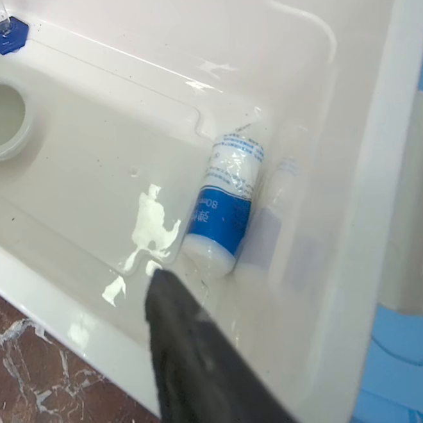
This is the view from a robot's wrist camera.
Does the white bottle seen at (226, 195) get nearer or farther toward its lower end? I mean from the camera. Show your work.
Ends: lower (201, 278); upper (249, 116)
Axis, upper to lower (right, down, forward): (-0.33, 0.89, -0.31)
Result: Nearer
